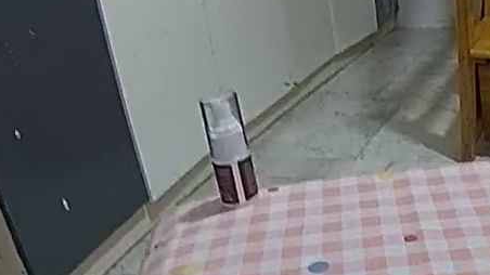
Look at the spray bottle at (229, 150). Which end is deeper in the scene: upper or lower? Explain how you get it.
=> Ends: upper (216, 95); lower (242, 204)
Axis, lower to upper (right, down, forward): [-0.23, -0.95, -0.19]
Result: lower
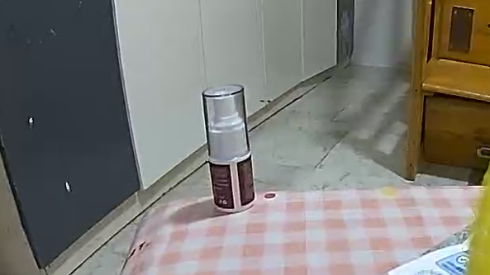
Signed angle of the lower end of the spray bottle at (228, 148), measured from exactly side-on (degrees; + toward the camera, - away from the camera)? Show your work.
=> Ends: lower (235, 211); upper (223, 86)
Axis, upper to lower (right, down, forward): [0.09, 0.98, 0.19]
Result: -12
